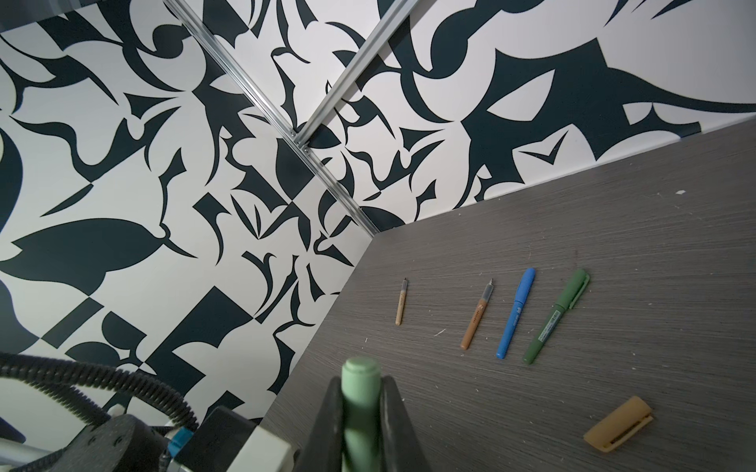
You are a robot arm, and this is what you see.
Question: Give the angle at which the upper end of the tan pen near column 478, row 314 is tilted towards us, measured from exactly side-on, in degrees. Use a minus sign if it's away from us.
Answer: -24

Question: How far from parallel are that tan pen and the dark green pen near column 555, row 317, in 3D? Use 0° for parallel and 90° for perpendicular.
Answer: 15°.

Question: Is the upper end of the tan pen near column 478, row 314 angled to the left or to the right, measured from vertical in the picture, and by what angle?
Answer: 24° right.

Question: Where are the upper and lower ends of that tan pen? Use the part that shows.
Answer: column 493, row 280 and column 462, row 348

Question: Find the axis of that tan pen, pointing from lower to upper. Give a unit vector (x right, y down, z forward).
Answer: (0.54, -0.72, 0.43)

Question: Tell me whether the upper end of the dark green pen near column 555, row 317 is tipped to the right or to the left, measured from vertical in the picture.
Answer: Right.

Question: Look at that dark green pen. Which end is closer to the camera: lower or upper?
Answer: Lower.

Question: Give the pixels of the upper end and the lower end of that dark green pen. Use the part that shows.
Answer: column 586, row 271 and column 525, row 362

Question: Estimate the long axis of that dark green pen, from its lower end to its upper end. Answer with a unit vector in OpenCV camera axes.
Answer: (0.66, -0.72, 0.20)

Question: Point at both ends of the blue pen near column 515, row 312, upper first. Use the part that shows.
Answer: column 531, row 267 and column 499, row 358

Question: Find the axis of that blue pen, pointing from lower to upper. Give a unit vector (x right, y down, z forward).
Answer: (0.52, -0.74, 0.43)

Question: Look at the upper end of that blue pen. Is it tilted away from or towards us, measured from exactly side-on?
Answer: Away.

